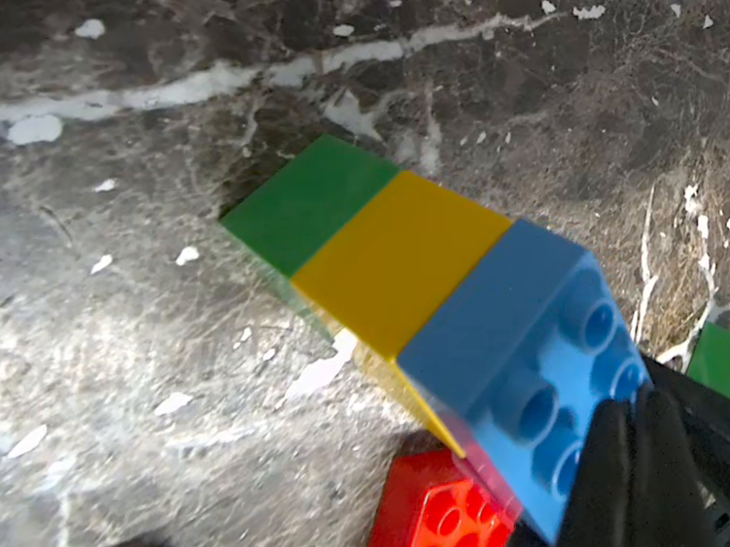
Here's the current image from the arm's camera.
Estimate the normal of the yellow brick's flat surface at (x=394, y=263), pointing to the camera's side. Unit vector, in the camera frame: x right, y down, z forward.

[-0.58, -0.61, -0.54]

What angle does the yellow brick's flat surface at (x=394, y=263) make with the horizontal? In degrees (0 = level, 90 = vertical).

86 deg

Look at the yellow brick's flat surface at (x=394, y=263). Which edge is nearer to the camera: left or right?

the right edge

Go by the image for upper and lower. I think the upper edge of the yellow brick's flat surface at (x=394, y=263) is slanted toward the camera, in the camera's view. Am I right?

no

